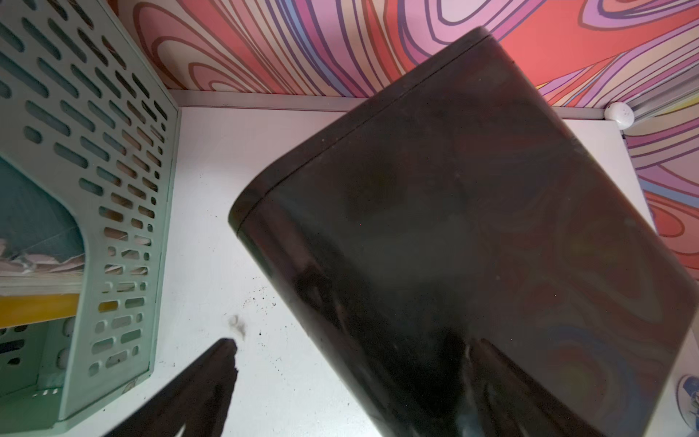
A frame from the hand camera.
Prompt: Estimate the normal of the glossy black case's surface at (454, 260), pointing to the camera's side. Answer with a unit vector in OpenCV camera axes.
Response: [0.18, -0.20, -0.96]

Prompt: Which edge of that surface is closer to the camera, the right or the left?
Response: the left edge

